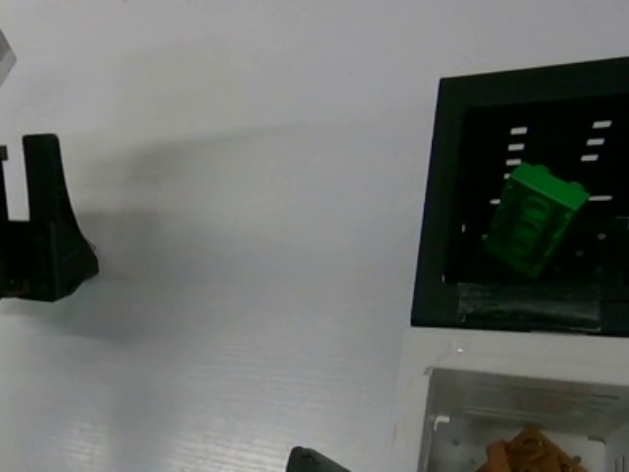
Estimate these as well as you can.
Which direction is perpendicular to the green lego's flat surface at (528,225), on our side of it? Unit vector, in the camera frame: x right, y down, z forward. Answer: (-0.62, 0.68, -0.39)
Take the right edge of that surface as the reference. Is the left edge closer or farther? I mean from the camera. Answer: Farther.
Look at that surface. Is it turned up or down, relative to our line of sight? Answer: Down.
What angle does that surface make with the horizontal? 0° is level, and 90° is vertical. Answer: 79°.
